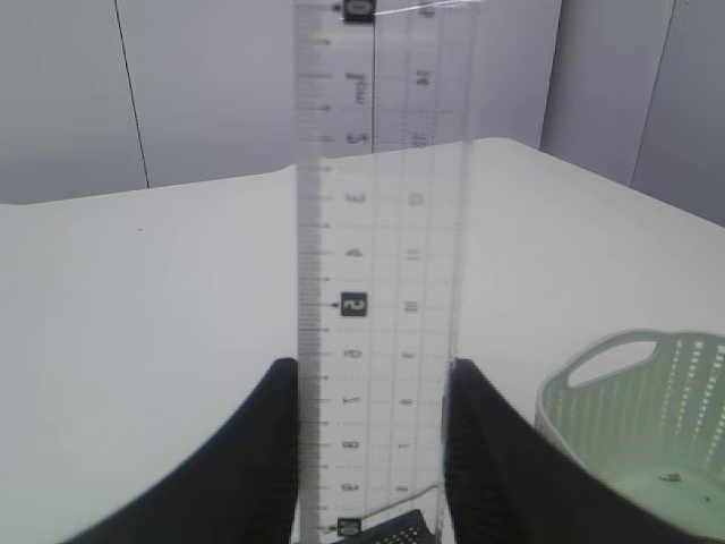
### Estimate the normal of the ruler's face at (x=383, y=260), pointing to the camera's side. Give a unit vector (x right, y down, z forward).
(0.02, 0.28, -0.96)

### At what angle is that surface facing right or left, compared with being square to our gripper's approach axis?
2° right

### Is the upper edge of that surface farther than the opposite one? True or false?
false

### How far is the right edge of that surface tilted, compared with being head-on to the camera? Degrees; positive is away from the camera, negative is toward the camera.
3

